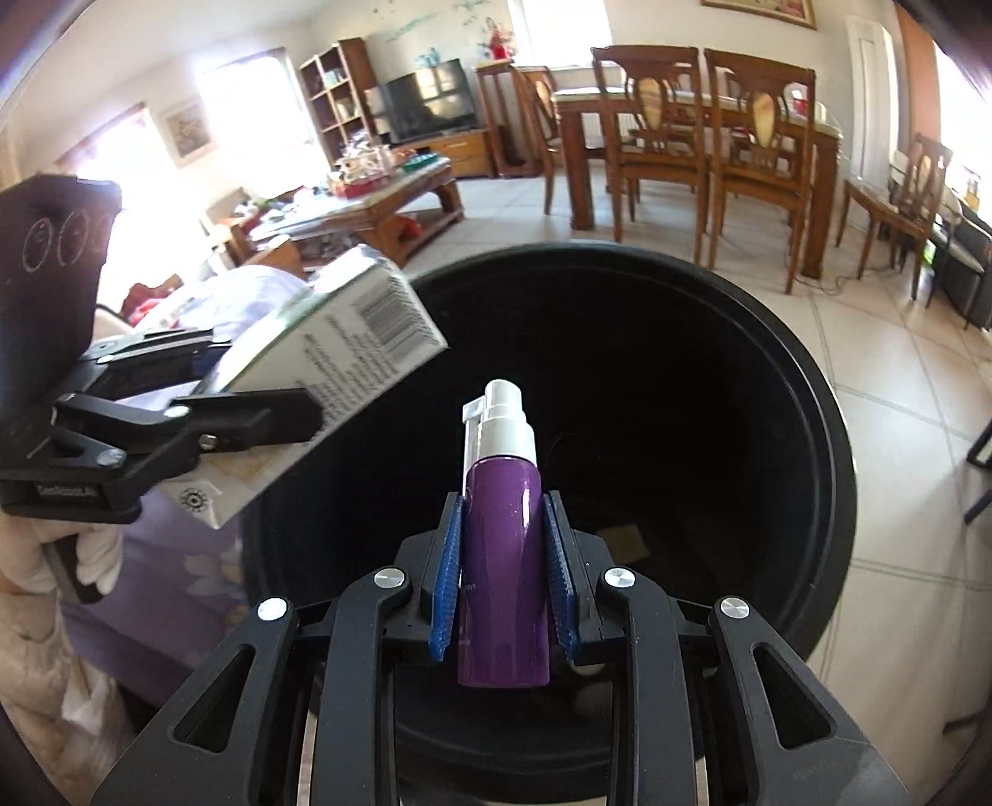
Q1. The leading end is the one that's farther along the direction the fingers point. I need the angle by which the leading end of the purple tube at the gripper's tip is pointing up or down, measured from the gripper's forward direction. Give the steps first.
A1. Ends: upper <503, 456>; lower <505, 687>
Axis, lower to upper (right, down, forward): (0.00, -0.79, 0.62)
Fingers: (0.00, -0.22, 0.97)
Result: 39° up

